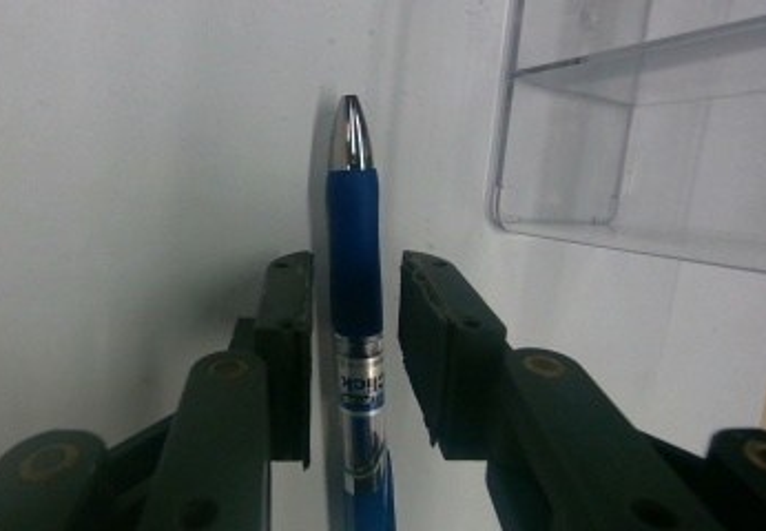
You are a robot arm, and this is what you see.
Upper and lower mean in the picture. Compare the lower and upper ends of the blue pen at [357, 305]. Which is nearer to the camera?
Upper.

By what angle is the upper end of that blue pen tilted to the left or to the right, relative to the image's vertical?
Left by 3°.

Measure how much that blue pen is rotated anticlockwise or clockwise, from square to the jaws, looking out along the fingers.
Anticlockwise by 4°.

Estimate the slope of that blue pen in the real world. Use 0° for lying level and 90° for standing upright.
5°.

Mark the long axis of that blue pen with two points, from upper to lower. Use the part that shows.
[346, 96] and [368, 530]

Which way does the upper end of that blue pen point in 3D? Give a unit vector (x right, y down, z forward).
(-0.04, -0.99, -0.13)

